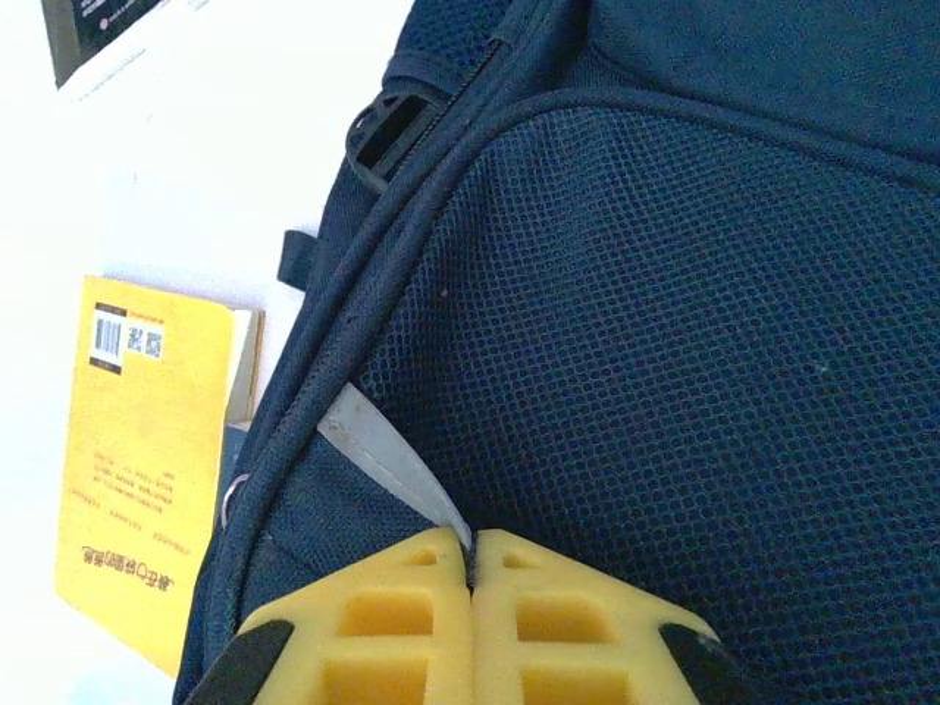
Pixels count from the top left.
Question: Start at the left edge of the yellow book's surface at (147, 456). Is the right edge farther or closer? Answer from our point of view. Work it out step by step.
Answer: Normal (right, down, forward): [-0.44, 0.01, -0.90]
Result: Closer

